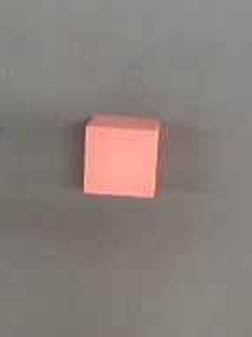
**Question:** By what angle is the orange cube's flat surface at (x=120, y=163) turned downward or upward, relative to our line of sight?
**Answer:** 14° downward.

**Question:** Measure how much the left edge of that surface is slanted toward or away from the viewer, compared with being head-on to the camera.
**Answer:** 6° away from the viewer.

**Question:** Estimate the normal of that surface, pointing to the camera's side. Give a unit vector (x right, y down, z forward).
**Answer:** (-0.09, 0.24, -0.97)

